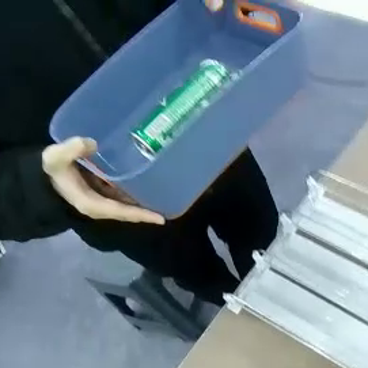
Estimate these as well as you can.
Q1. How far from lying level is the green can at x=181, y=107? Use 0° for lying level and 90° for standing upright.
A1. 0 deg.

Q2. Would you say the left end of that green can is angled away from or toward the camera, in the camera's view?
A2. Toward the camera.

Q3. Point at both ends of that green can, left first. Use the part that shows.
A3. x=138, y=149 and x=225, y=66

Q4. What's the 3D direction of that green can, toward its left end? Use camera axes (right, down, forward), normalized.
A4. (-0.68, 0.72, -0.13)

